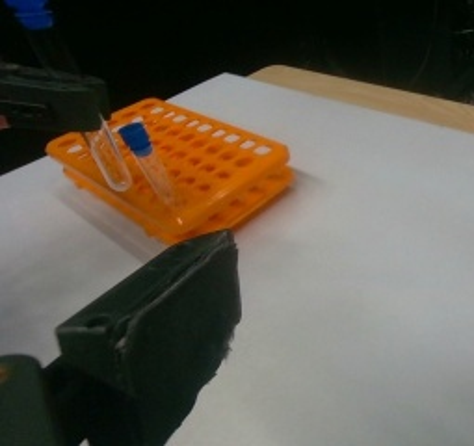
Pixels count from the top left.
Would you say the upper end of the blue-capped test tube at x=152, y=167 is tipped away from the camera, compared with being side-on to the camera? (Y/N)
N
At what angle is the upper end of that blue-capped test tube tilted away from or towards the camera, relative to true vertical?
7° towards
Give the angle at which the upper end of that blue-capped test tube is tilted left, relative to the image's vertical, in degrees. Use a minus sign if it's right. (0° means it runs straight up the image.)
29
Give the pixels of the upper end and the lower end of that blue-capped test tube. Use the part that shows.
x=128, y=124 and x=174, y=207
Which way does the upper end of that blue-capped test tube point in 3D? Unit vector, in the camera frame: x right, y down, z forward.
x=-0.26, y=-0.67, z=-0.69
